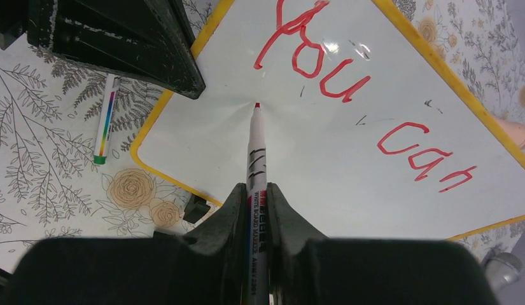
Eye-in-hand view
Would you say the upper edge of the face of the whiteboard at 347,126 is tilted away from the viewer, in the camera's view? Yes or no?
No
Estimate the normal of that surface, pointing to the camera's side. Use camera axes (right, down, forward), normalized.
(-0.09, 0.70, -0.71)
